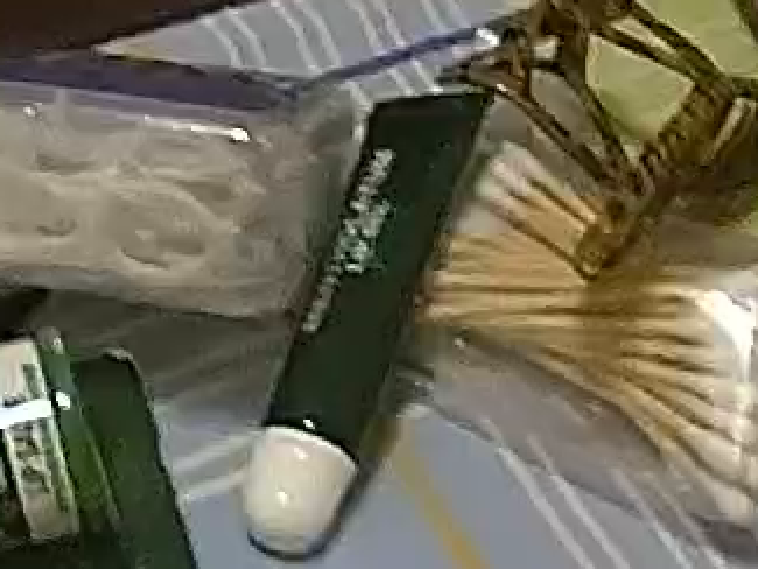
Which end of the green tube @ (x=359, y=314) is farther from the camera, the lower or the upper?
upper
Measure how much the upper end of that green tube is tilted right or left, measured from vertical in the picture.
right by 20 deg
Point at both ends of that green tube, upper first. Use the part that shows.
(x=442, y=76) and (x=270, y=550)
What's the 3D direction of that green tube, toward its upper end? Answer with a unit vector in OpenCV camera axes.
(0.30, -0.80, 0.52)
